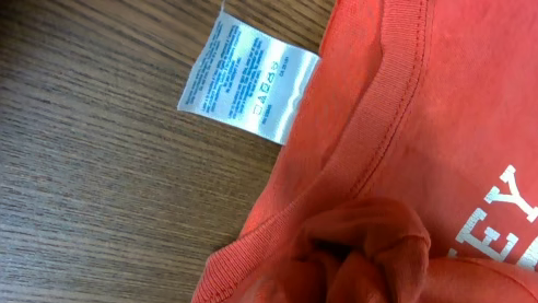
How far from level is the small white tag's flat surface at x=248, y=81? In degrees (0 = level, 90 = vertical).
1 degree.
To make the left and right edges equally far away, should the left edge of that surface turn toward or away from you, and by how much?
Turn it 5 degrees away from me.
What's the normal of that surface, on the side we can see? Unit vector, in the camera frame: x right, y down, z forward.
x=0.13, y=0.21, z=-0.97
